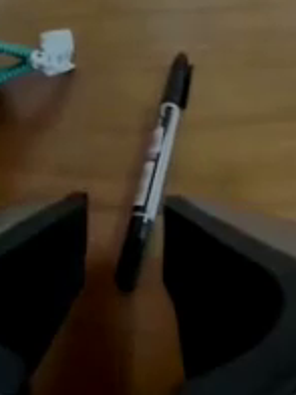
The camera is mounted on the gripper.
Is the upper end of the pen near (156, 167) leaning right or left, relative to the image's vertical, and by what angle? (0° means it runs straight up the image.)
right by 15°
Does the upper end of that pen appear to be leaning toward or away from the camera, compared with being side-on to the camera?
away from the camera
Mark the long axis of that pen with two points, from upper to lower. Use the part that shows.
(184, 53) and (120, 290)
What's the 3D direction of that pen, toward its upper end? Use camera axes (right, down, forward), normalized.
x=0.25, y=-0.88, z=0.40
